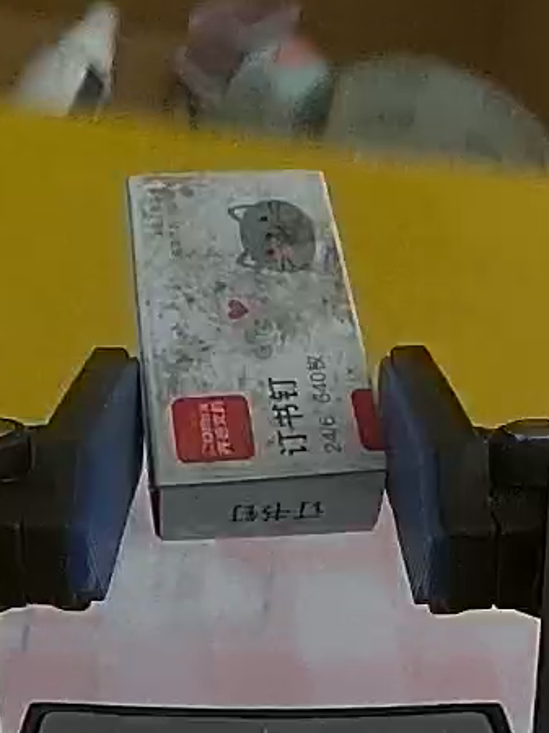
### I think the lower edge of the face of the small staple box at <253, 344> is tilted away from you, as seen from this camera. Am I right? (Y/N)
N

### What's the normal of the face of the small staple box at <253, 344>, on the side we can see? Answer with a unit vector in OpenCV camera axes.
x=0.01, y=-0.49, z=-0.87

